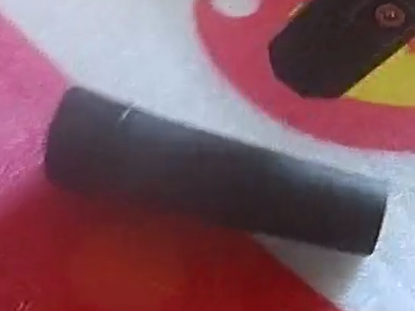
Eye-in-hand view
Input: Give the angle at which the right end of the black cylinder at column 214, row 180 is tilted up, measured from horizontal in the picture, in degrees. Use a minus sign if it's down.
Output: -15
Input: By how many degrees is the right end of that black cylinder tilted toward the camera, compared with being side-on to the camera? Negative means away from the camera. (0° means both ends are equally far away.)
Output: 0
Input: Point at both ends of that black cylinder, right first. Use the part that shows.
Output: column 382, row 221 and column 48, row 134
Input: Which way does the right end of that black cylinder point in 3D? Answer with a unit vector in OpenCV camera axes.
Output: [0.97, 0.25, -0.02]
